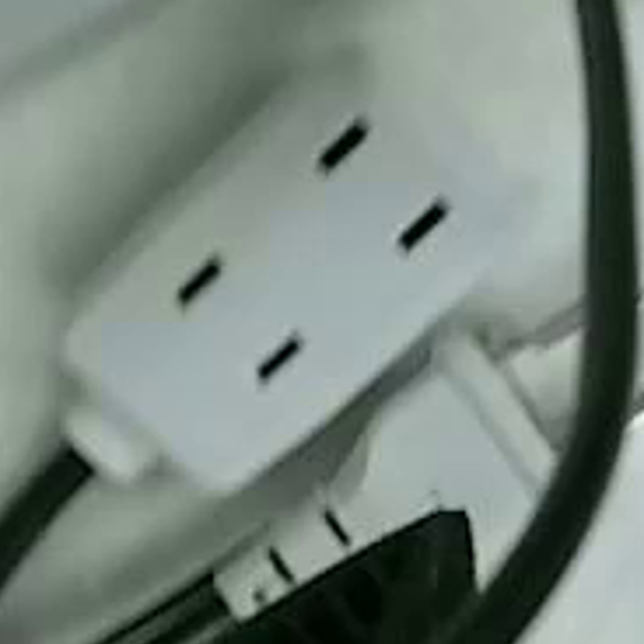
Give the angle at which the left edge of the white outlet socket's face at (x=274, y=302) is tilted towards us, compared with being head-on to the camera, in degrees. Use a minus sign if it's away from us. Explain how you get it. Normal (right, down, forward): x=0.04, y=0.19, z=-0.98
Result: 1
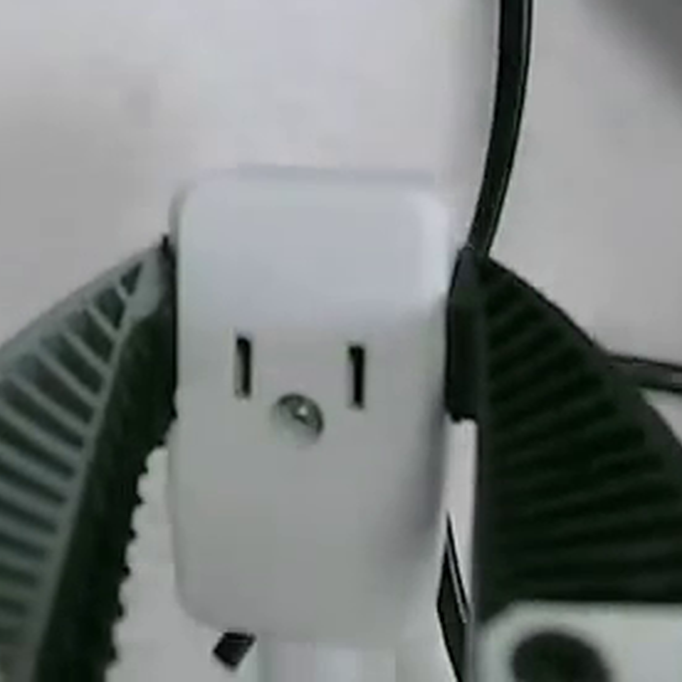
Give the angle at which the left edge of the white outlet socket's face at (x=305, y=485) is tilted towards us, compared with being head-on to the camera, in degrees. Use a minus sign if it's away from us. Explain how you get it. Normal (right, down, forward): x=-0.08, y=0.44, z=-0.89
Result: -8
